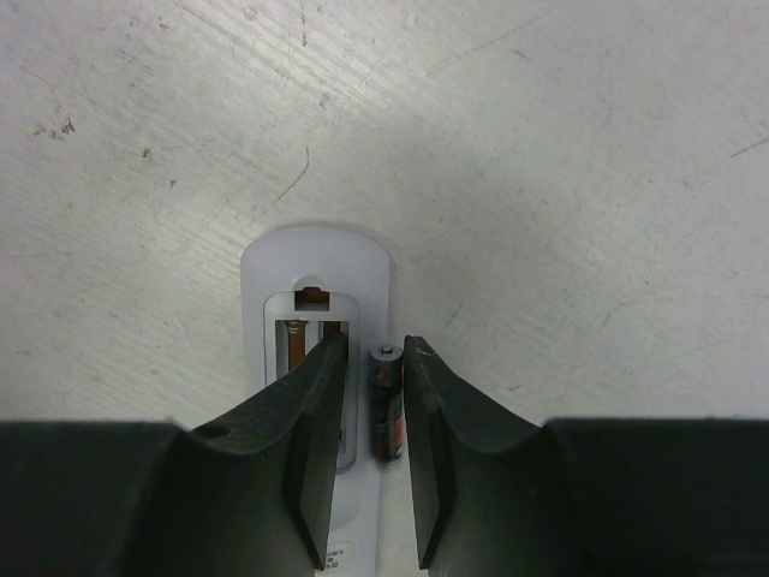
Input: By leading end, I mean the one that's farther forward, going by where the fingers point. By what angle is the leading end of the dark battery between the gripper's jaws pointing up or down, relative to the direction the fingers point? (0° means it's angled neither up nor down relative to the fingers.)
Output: up by 63°
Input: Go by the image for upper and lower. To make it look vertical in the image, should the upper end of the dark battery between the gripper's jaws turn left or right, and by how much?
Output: turn it right by 2°
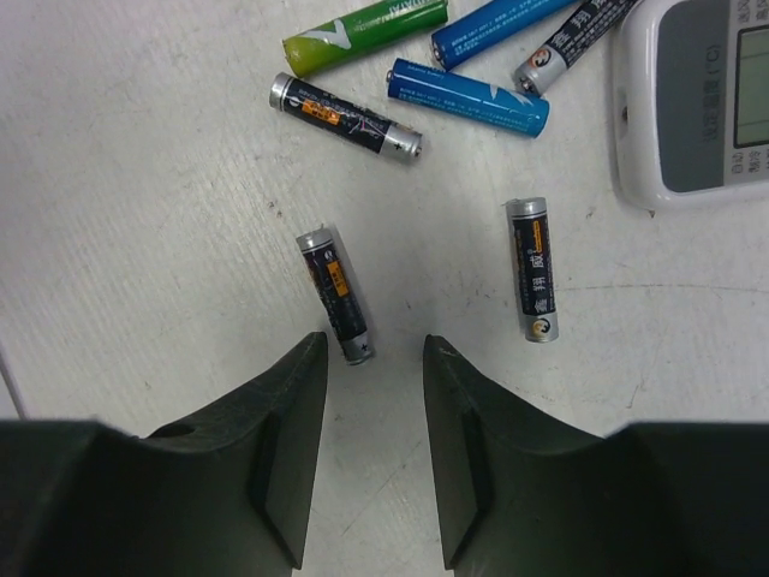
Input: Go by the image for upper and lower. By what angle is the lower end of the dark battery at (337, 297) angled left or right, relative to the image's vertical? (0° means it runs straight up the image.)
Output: right by 21°
